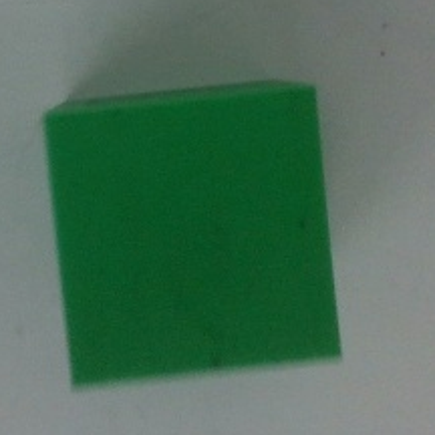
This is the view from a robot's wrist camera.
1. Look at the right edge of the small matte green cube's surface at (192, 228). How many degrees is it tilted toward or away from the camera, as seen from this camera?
3 degrees away
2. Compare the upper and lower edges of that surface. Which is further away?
lower
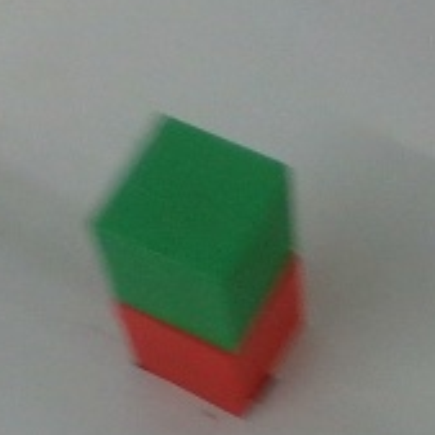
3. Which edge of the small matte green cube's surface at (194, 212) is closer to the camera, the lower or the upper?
lower
